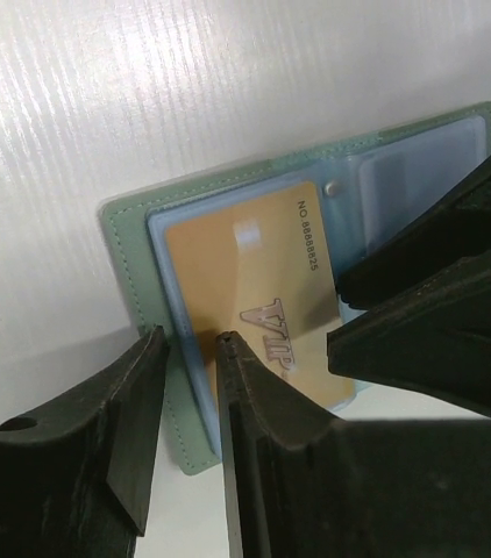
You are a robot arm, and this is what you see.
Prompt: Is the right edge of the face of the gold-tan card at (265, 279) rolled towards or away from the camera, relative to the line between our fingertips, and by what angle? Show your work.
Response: Normal (right, down, forward): x=0.37, y=0.21, z=-0.91
Line between the fingertips: x=1.00, y=0.00, z=0.09
Result: 17° away

